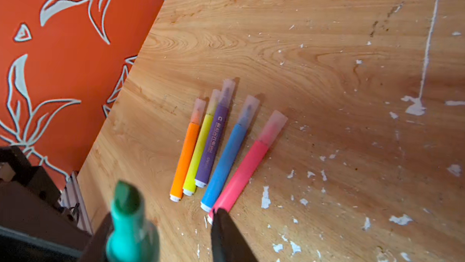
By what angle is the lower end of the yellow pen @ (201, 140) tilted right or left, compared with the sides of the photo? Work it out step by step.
Ends: lower (185, 194); upper (217, 89)
Result: left by 17 degrees
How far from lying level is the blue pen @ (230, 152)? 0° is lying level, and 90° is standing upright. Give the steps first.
Ends: upper (255, 97); lower (204, 210)
Axis, lower to upper (right, down, forward): [0.44, -0.90, 0.07]
Up: [-0.61, -0.33, -0.72]
Result: 2 degrees
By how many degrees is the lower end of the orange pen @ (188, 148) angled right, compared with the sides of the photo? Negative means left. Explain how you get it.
Ends: lower (173, 200); upper (201, 99)
Result: -16
